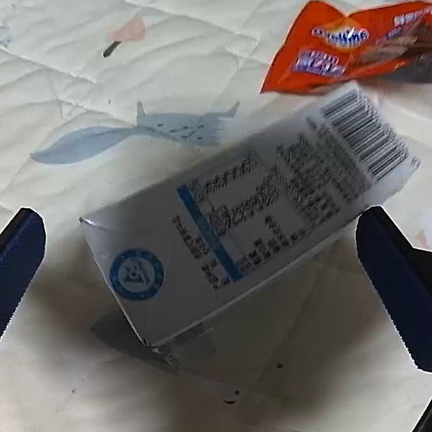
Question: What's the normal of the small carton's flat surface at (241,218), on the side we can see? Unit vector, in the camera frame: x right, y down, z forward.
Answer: [0.10, -0.28, -0.96]

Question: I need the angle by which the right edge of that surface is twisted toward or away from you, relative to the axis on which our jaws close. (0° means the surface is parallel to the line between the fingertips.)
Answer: 2° away from me.

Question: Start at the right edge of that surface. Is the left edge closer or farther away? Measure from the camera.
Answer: Closer.

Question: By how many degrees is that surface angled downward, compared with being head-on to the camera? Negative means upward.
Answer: -16

